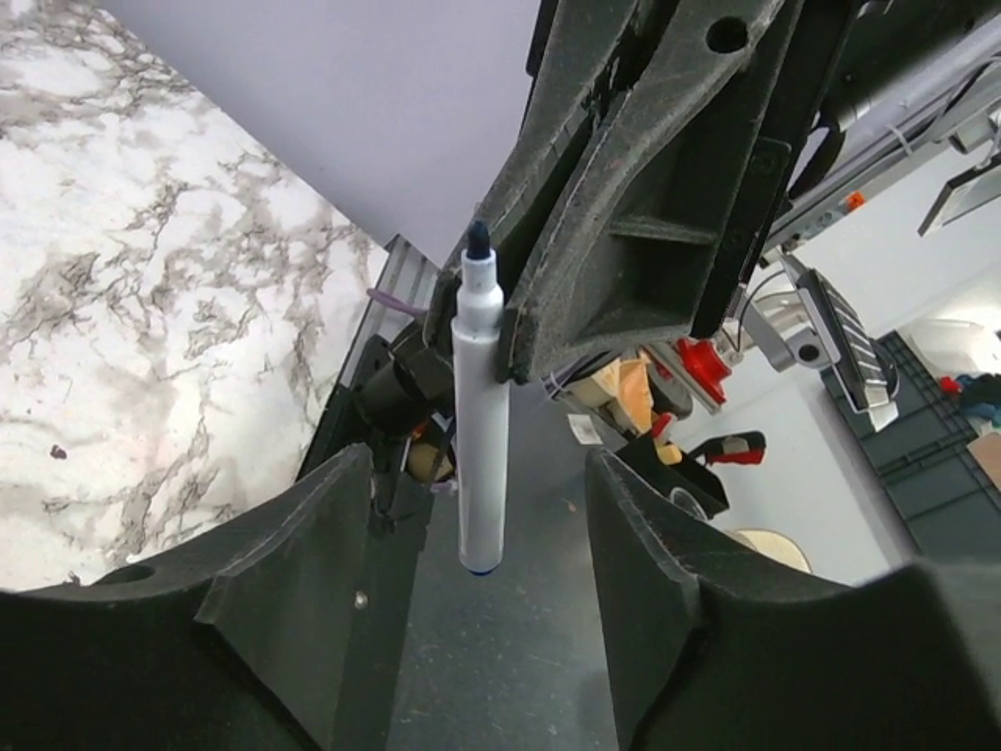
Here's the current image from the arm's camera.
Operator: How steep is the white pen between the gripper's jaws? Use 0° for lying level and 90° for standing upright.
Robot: 45 deg
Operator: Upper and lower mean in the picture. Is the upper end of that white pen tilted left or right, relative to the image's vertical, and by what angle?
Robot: 2 deg left
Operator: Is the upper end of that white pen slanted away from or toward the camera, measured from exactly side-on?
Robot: toward the camera
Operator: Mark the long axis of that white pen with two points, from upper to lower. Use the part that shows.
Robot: [474, 221] and [484, 574]
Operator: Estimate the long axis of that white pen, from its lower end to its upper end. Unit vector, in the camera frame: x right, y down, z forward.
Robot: x=0.00, y=-0.74, z=-0.67
